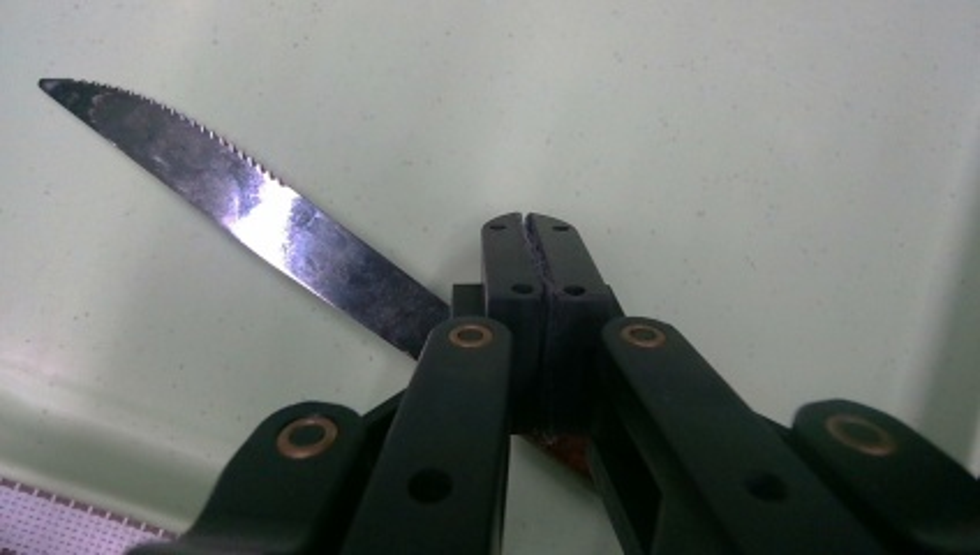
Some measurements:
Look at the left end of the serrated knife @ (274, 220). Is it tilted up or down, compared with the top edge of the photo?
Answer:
up
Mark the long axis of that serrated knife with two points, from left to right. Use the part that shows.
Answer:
(55, 63) and (434, 334)
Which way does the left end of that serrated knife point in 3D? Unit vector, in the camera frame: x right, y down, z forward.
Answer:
(-0.81, -0.59, -0.03)
